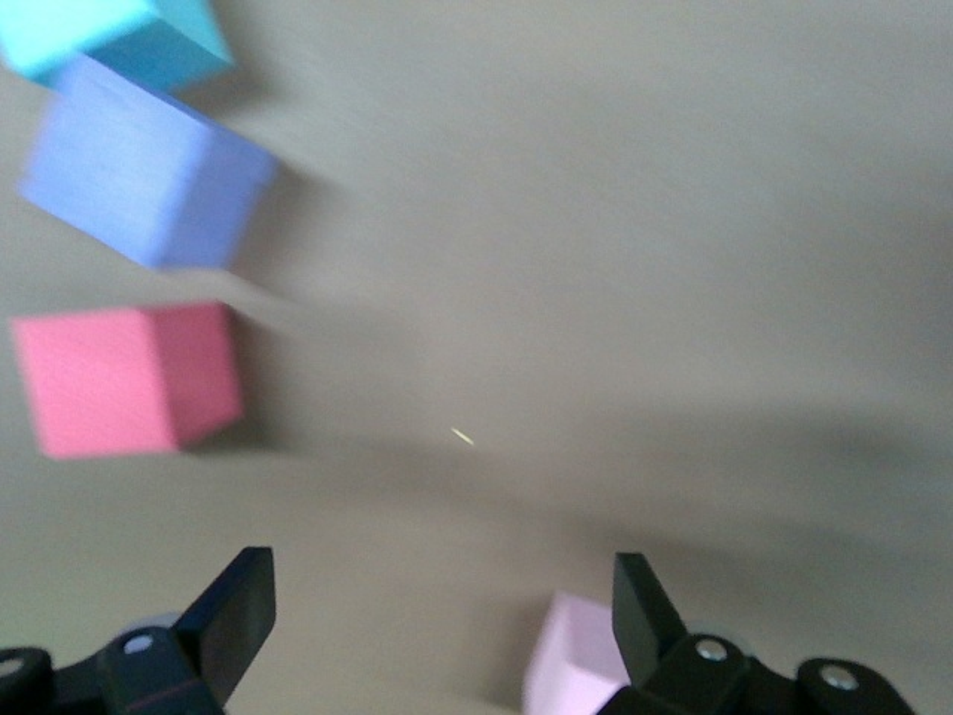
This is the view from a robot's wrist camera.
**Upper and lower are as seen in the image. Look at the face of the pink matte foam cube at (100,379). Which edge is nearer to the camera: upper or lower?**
the upper edge

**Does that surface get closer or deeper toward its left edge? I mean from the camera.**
deeper

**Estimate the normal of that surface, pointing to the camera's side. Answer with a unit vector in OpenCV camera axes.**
x=-0.09, y=0.13, z=-0.99

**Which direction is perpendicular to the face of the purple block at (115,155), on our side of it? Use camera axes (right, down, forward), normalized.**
x=-0.06, y=0.15, z=-0.99

